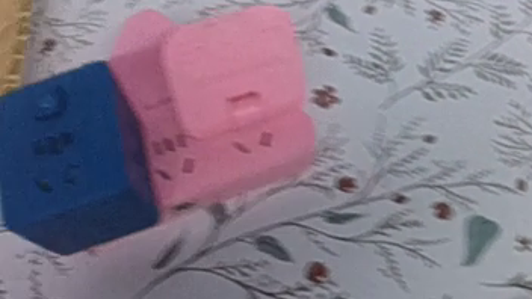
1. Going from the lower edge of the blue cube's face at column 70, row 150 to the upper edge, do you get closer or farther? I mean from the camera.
farther
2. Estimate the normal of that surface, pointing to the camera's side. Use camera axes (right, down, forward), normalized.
x=-0.03, y=-0.34, z=-0.94
